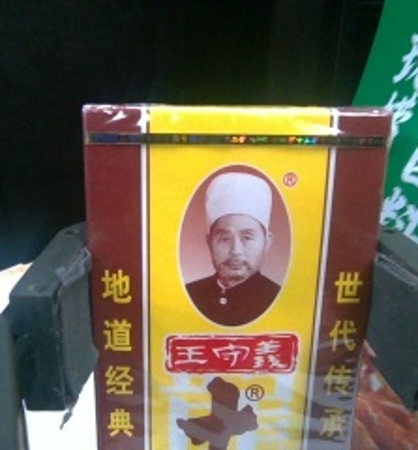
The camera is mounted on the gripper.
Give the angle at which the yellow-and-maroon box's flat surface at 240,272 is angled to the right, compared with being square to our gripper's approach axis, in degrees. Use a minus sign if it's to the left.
0
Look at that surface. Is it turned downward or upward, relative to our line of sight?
downward
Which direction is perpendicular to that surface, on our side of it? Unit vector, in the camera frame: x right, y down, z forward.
(0.05, 0.25, -0.97)
